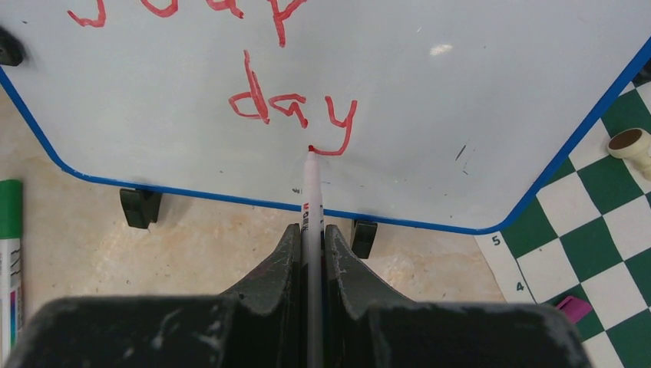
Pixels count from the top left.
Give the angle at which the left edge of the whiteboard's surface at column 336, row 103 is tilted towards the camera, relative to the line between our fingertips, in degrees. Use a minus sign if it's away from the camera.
-6

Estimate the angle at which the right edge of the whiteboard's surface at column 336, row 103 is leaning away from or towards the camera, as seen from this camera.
5° towards.

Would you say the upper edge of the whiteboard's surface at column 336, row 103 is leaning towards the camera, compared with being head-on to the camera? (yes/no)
Yes.

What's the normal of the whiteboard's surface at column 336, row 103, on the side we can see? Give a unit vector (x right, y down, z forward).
[-0.10, 0.69, -0.71]

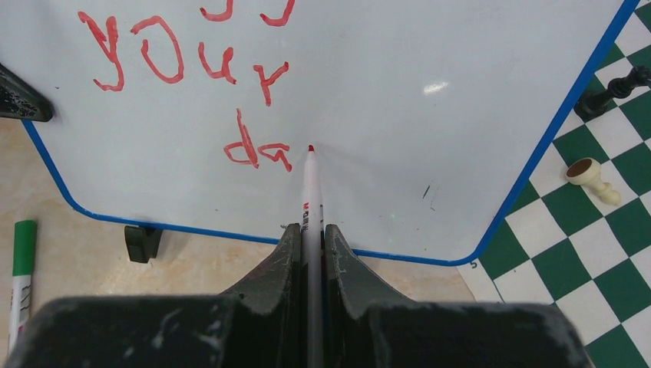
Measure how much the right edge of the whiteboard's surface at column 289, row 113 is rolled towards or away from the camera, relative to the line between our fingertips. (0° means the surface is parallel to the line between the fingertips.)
5° towards.

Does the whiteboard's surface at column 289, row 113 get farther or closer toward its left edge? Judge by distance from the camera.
Farther.

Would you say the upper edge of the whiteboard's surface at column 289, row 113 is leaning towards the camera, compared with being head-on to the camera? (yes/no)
Yes.

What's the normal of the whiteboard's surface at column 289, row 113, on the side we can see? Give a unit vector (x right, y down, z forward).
[-0.08, 0.61, -0.79]

